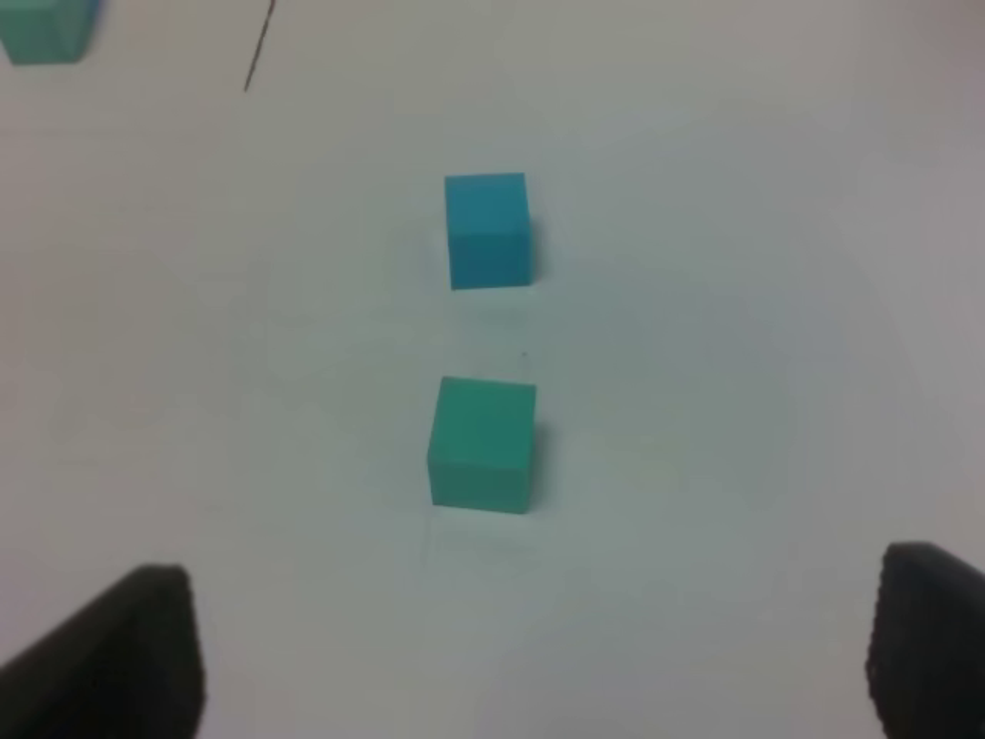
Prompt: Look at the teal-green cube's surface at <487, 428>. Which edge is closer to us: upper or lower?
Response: Lower

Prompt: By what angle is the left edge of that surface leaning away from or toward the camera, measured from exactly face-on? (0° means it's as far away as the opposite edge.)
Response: Away by 2°

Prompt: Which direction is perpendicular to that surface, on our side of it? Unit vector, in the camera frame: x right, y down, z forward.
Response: [-0.03, -0.56, -0.83]

